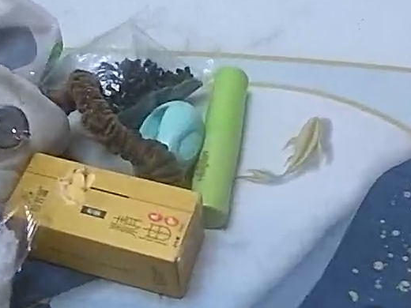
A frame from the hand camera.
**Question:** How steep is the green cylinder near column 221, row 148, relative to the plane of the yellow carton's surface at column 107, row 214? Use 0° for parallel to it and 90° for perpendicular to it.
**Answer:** 2 deg.

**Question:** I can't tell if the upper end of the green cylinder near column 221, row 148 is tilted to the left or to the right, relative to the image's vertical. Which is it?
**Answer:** Right.

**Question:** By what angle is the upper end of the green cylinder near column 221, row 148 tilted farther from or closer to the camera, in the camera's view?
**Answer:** Farther by 40 deg.

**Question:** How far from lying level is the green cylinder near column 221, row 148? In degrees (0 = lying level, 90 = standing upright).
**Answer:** 0 deg.

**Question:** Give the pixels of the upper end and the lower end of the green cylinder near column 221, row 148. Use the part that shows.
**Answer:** column 234, row 66 and column 209, row 229

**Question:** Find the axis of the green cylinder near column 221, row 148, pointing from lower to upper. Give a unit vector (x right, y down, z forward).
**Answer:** x=0.13, y=-0.78, z=0.62

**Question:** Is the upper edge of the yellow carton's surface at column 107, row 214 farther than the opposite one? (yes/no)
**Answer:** Yes.

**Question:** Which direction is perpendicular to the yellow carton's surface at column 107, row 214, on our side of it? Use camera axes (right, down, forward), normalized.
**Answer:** x=-0.04, y=-0.60, z=-0.80

